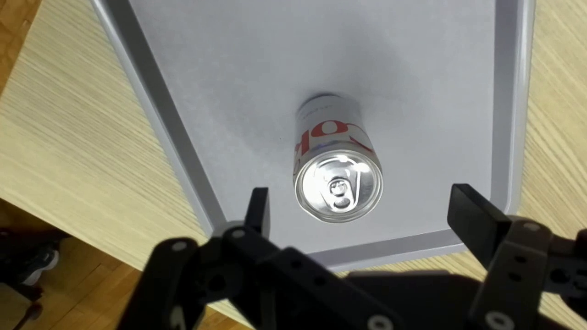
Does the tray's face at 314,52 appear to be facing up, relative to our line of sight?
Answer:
No.
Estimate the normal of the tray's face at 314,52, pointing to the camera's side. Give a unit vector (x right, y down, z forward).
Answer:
(-0.02, 0.50, -0.87)
